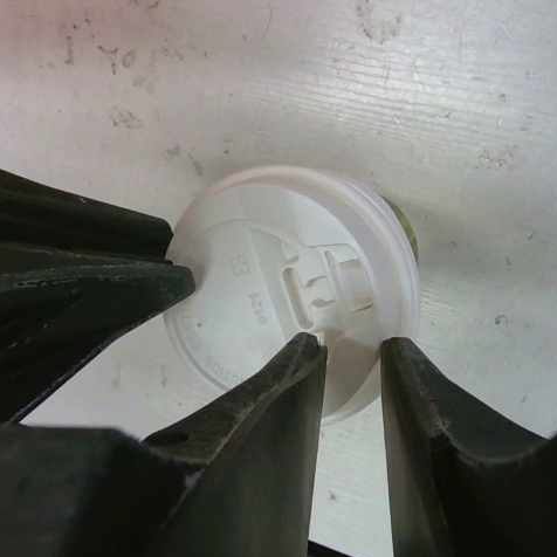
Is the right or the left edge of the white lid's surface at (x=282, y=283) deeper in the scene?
Left.

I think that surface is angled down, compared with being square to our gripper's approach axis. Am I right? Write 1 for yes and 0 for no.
0

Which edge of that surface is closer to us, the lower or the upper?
Upper.

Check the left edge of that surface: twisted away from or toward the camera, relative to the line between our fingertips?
Away.

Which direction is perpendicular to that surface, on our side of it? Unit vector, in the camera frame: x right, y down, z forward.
x=-0.47, y=0.23, z=-0.85

